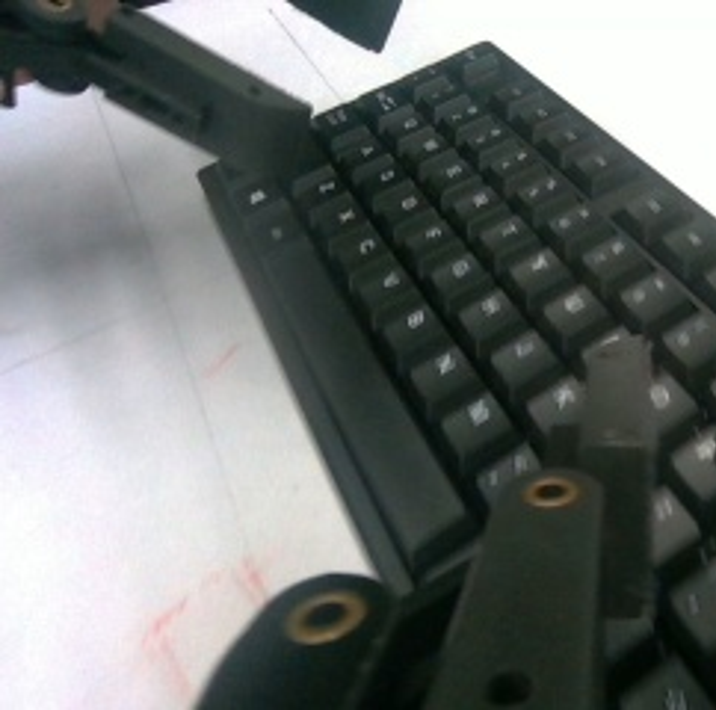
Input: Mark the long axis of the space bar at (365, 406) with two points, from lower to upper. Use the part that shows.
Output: (448, 555) and (277, 249)
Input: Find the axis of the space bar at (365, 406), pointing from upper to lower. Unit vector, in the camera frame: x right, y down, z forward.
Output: (0.34, 0.62, -0.71)
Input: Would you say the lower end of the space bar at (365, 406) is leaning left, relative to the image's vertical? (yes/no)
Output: No.
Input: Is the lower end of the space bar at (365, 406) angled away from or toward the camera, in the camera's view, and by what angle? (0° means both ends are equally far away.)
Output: Toward the camera by 45°.
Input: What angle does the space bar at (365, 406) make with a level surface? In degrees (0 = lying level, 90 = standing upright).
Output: 1°.
